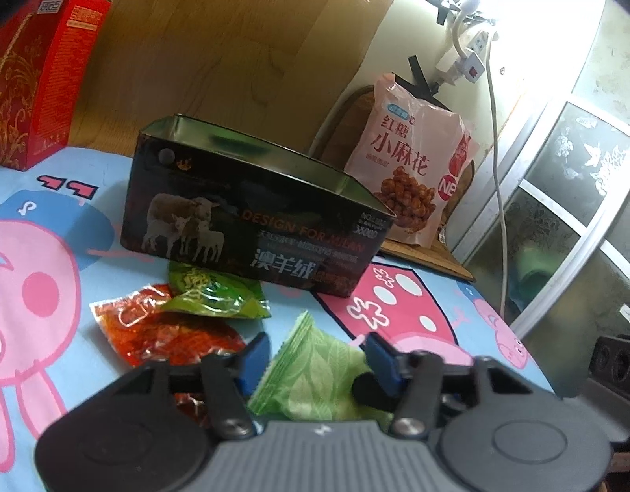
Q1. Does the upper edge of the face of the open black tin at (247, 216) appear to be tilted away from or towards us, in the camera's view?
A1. Towards us.

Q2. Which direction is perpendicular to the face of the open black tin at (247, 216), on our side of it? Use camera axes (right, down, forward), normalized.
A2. [0.25, 0.51, -0.82]

